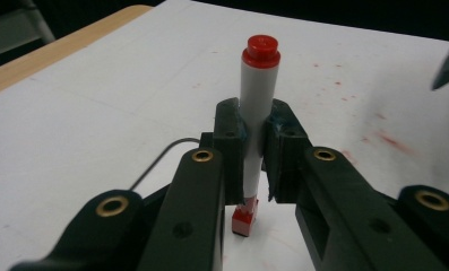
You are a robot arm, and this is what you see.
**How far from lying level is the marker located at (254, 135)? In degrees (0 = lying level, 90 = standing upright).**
77°

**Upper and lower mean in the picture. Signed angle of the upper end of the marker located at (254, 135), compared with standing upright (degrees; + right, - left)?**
1

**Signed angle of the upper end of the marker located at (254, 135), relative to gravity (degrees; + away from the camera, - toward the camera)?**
13

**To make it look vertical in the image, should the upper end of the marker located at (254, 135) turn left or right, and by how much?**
turn it 4° left

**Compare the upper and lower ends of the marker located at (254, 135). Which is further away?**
the lower end

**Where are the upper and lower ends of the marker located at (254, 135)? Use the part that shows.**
(261, 35) and (246, 235)

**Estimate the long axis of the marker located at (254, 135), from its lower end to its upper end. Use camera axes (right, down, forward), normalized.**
(0.00, -0.83, -0.56)

